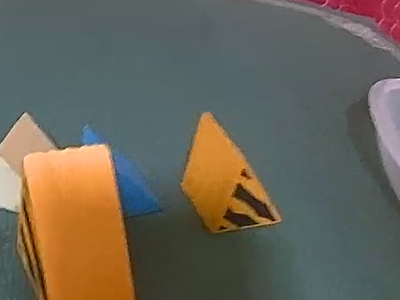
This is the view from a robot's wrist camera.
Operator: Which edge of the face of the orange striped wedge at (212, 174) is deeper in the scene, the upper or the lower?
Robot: Lower
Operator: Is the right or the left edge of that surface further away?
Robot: Left
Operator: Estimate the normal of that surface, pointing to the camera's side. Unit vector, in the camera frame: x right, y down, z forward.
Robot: (-0.81, 0.11, -0.58)
